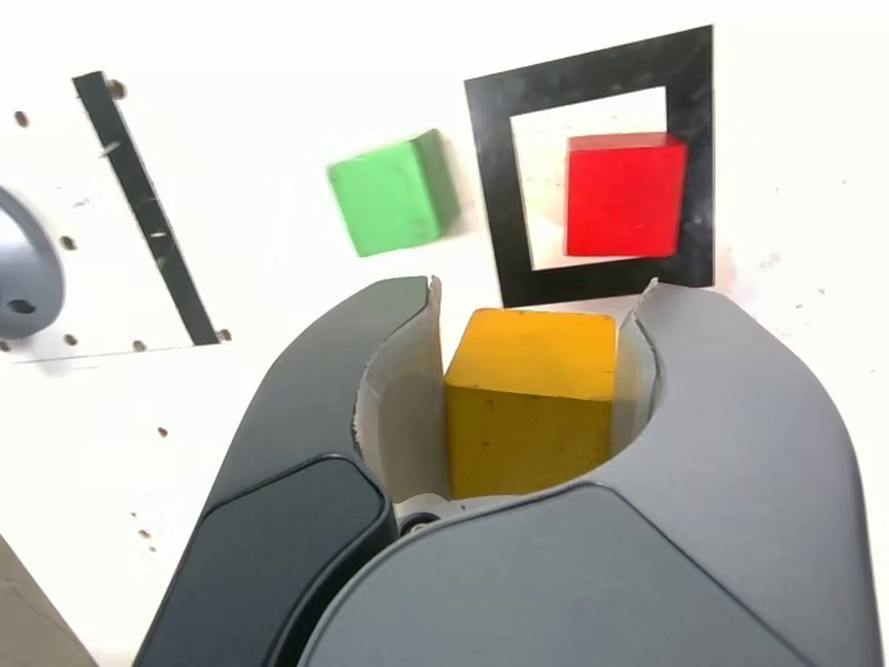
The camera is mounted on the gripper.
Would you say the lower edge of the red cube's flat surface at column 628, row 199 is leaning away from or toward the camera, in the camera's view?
Away.

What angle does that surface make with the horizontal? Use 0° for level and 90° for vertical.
3°.

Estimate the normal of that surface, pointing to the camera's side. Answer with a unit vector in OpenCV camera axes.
x=-0.22, y=0.50, z=-0.84

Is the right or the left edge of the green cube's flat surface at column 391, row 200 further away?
Left.

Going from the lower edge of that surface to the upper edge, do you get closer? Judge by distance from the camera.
Yep.

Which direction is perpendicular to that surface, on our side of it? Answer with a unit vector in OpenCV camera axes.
x=-0.22, y=0.44, z=-0.87

